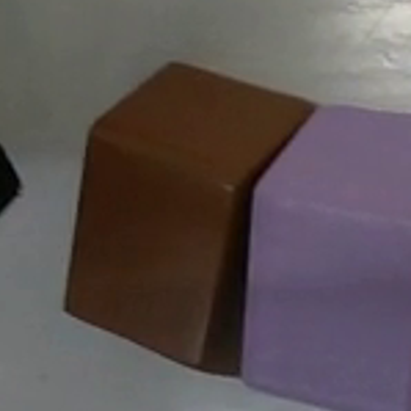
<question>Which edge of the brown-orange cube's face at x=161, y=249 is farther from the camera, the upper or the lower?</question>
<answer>Lower.</answer>
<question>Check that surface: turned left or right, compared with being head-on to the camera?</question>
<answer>Left.</answer>
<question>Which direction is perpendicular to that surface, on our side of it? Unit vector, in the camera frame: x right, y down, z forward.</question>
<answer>(-0.52, 0.20, -0.83)</answer>
